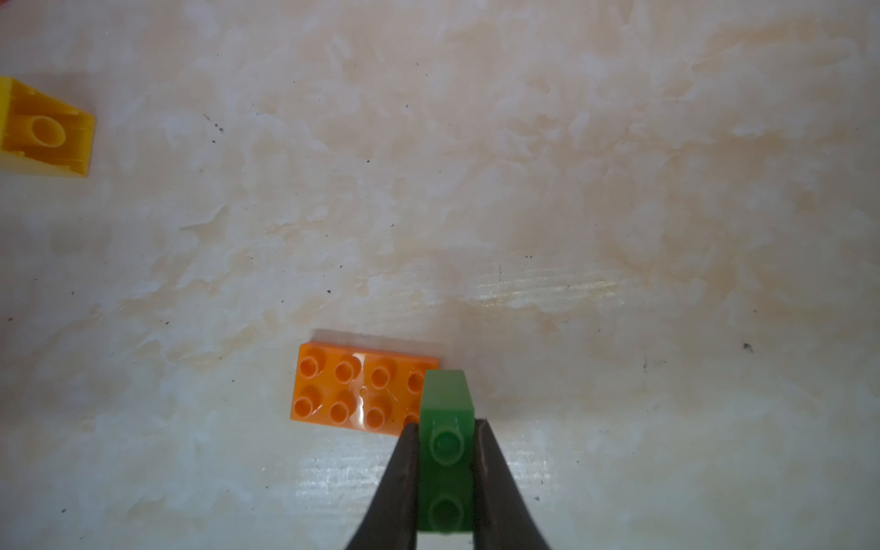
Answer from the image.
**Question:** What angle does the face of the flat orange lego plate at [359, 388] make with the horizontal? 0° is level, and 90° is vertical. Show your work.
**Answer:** Normal (right, down, forward): [-0.06, -0.07, -1.00]
Up: [-0.06, -0.07, -1.00]
Result: 1°.

